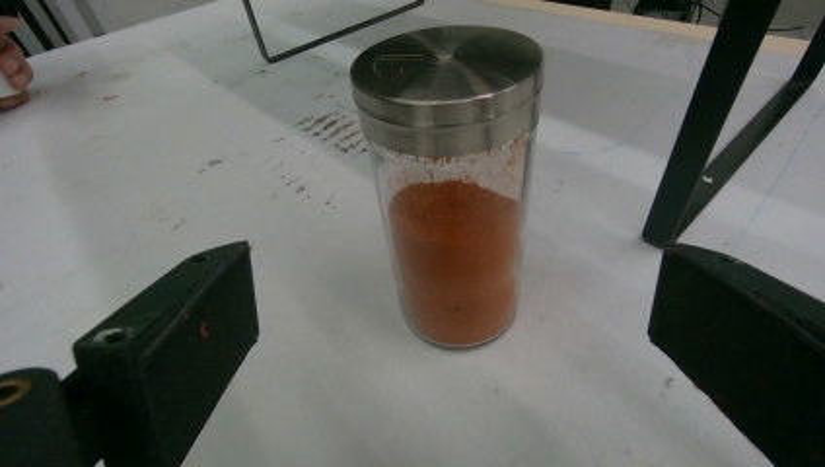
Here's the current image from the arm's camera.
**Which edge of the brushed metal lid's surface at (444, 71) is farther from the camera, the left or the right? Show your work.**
Normal (right, down, forward): (-0.13, -0.70, -0.70)
Result: left

